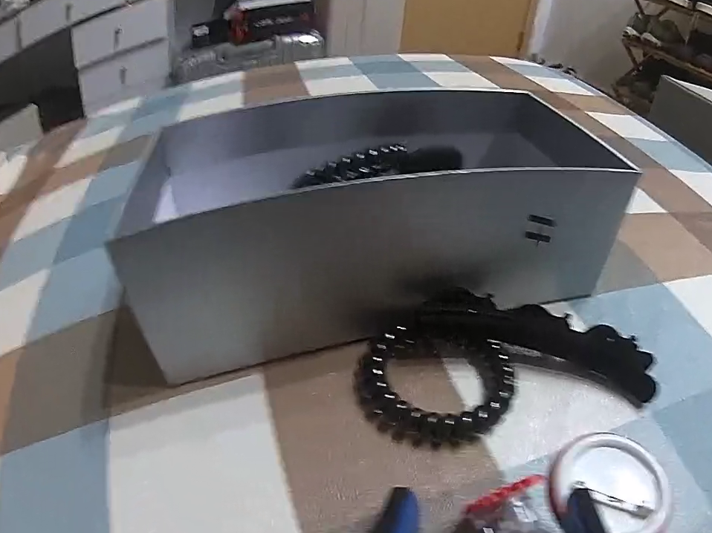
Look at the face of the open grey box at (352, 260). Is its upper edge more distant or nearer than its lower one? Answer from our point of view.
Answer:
nearer
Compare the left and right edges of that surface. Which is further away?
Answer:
right
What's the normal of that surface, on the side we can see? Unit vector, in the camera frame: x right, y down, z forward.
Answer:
x=0.21, y=0.58, z=-0.79
